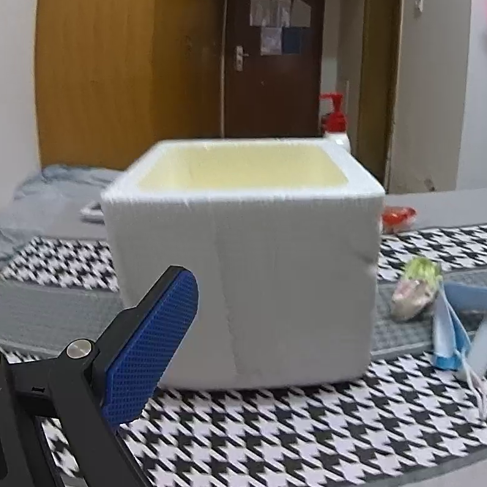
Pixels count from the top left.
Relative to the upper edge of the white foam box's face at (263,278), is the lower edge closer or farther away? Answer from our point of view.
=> farther away
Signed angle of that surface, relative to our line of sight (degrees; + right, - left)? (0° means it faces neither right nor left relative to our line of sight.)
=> 4
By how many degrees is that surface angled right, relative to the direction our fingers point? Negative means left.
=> 15
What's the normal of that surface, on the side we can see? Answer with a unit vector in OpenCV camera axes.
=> x=0.01, y=0.45, z=-0.89
